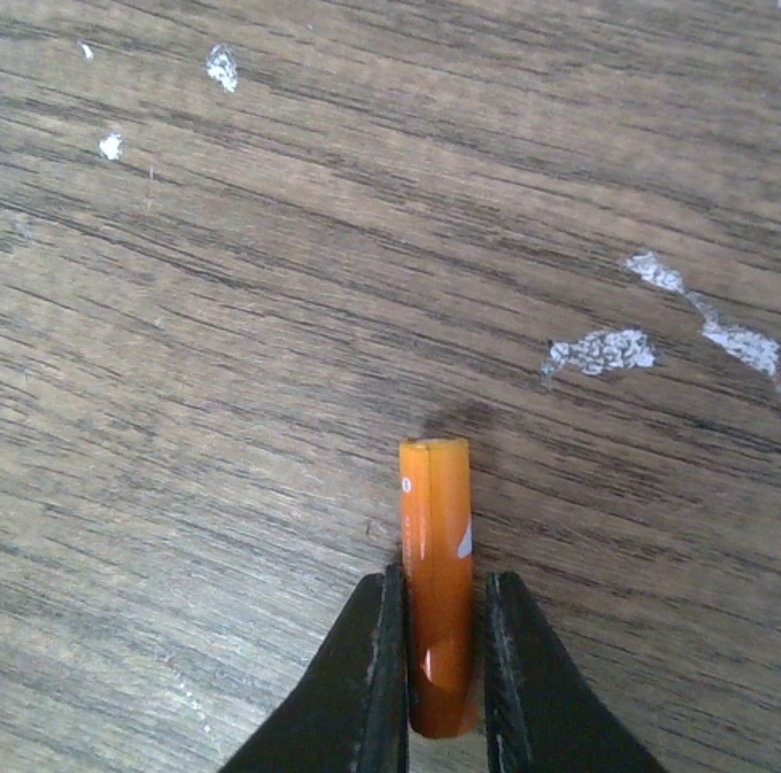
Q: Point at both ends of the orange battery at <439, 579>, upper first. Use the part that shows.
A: <435, 439> and <445, 737>
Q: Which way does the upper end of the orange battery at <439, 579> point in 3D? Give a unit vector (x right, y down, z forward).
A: (-0.04, -1.00, -0.03)
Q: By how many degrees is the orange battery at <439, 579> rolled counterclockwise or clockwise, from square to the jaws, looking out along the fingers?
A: 2° counterclockwise
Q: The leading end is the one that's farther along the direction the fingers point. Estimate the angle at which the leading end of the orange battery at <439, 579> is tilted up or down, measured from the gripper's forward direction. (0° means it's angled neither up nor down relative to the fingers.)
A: 67° up
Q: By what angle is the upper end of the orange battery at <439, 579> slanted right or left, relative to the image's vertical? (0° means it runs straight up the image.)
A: 2° left
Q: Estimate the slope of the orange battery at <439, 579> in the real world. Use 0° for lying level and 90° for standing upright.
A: 2°
